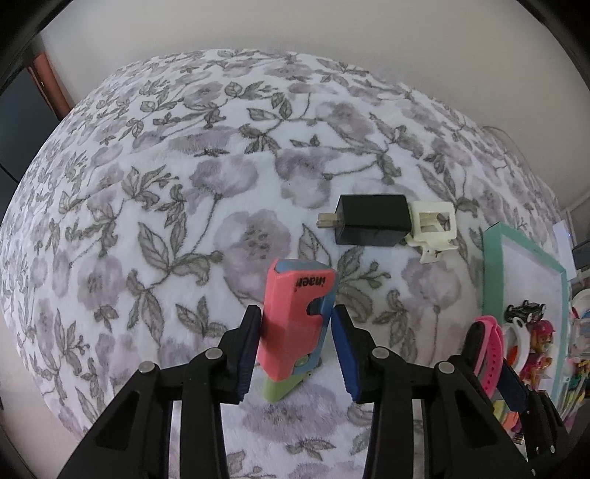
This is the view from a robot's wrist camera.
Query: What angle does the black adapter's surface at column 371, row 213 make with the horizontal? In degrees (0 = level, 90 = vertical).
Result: 5°
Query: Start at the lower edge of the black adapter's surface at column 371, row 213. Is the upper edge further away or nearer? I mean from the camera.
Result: further away
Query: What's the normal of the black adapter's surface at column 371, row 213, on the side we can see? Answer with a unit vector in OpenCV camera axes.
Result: (-0.05, -0.35, -0.94)
